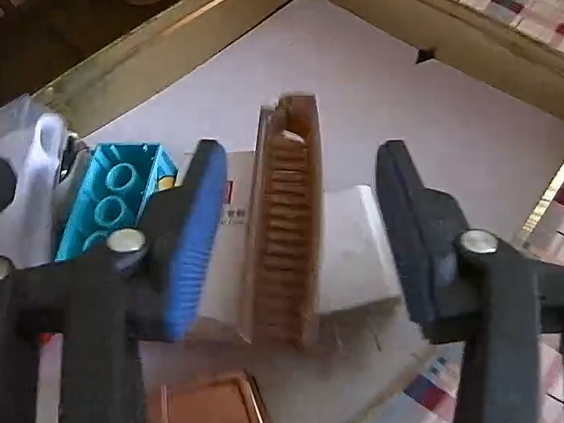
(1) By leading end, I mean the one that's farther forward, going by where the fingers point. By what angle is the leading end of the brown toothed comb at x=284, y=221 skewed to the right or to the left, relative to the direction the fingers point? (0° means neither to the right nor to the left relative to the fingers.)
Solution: 2° right
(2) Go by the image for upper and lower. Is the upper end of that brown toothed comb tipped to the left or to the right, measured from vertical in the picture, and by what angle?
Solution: 3° right
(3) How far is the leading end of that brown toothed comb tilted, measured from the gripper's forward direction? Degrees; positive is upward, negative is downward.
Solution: 26
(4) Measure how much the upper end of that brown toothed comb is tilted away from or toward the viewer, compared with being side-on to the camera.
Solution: 28° away
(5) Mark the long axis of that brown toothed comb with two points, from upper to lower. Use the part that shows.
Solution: x=291, y=94 and x=279, y=346
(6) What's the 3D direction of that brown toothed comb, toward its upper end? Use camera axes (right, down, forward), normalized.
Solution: (0.05, -0.89, 0.45)
